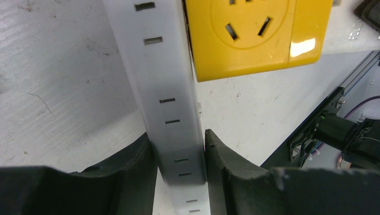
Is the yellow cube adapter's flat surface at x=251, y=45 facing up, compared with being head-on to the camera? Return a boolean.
false
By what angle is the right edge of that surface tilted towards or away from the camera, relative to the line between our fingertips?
5 deg towards
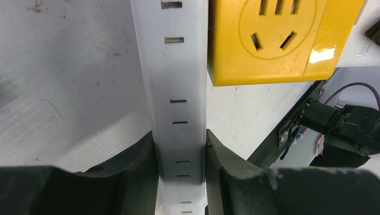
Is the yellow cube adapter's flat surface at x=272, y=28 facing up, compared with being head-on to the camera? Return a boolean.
false
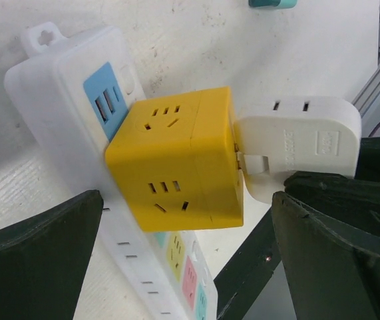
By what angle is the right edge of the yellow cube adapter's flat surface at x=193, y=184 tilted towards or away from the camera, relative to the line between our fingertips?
6 deg towards
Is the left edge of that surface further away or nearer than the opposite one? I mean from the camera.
further away
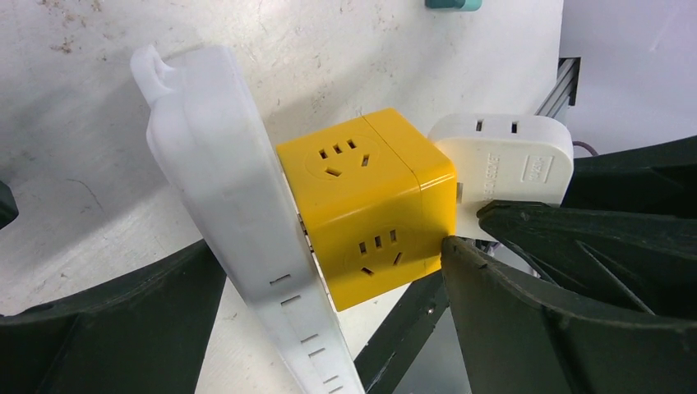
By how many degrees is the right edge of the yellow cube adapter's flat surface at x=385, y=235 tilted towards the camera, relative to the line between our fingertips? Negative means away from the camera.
-18
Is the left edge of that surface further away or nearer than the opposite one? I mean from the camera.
nearer
